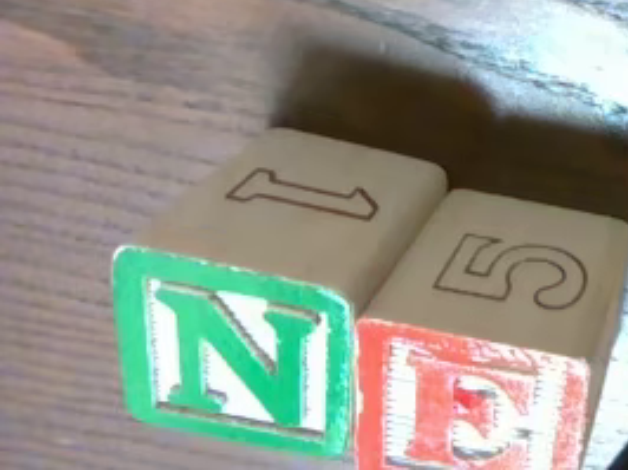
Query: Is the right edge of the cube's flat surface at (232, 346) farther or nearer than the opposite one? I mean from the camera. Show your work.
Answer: Normal (right, down, forward): x=-0.46, y=0.54, z=-0.70
Result: nearer
